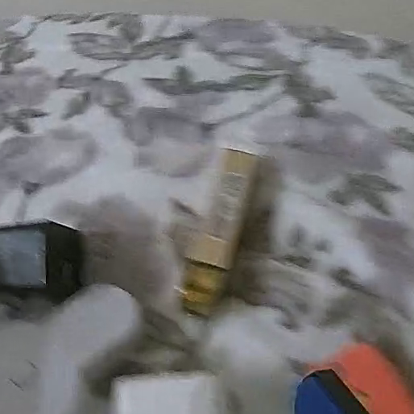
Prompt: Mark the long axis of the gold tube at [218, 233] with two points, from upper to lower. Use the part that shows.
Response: [244, 150] and [190, 315]

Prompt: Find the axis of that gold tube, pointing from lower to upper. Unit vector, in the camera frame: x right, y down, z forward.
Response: [0.28, -0.78, 0.55]

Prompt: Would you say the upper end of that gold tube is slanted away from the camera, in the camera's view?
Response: yes

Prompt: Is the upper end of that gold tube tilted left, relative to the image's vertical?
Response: no

